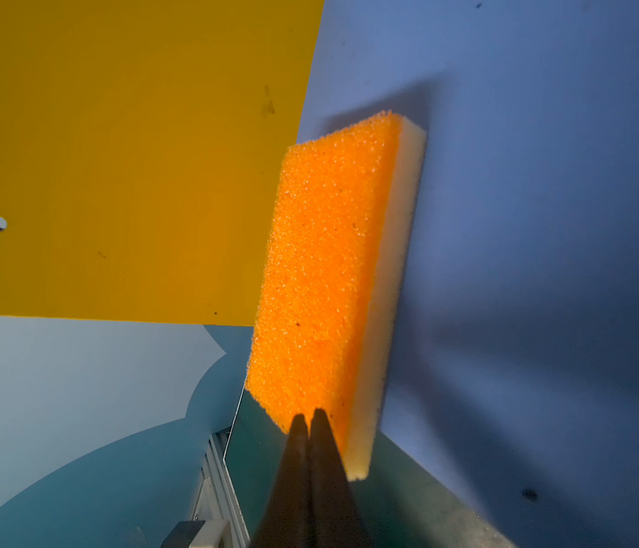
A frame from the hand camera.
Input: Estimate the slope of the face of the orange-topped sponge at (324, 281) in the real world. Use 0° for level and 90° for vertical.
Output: 4°
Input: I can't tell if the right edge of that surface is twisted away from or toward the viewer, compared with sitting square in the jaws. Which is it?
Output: toward
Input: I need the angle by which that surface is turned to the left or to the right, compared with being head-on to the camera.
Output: 47° left
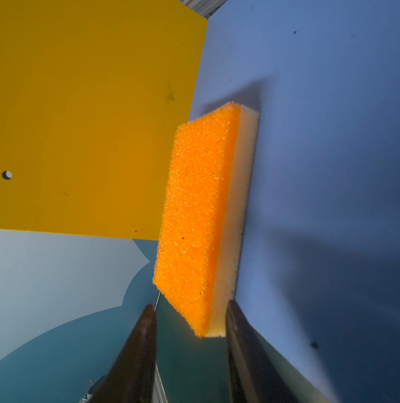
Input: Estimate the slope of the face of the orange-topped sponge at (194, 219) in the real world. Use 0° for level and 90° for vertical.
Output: 2°
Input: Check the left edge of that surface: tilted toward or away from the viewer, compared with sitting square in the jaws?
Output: away
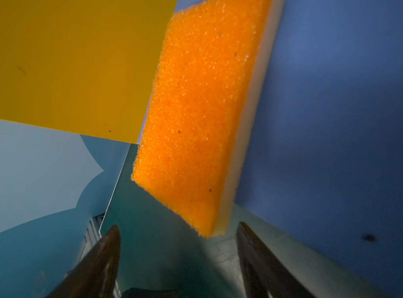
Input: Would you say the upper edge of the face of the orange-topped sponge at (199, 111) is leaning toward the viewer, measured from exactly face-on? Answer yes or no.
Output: no
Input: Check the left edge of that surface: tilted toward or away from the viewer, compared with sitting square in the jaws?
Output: away
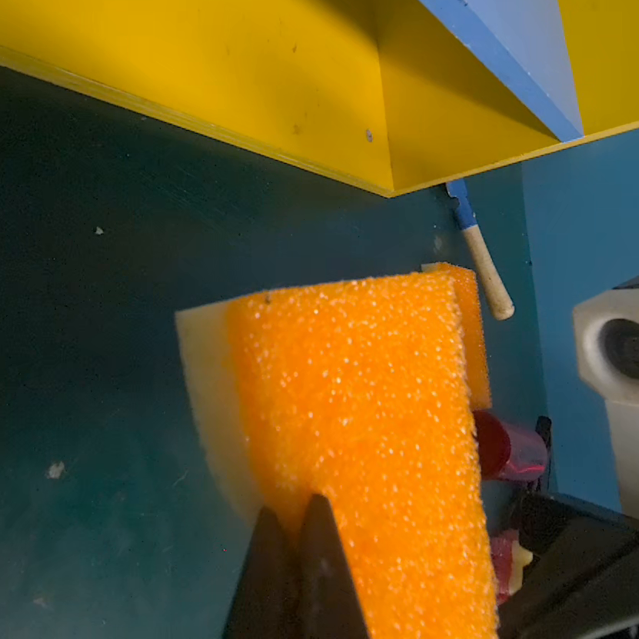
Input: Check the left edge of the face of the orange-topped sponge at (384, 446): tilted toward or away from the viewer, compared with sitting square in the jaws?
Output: toward
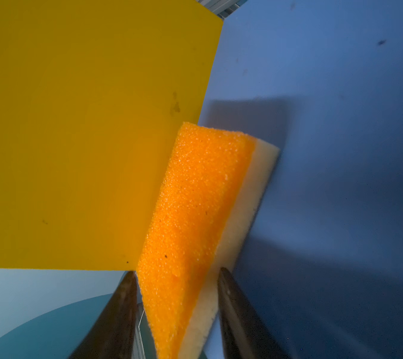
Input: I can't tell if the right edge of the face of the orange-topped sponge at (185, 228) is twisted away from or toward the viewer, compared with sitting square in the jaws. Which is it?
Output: toward
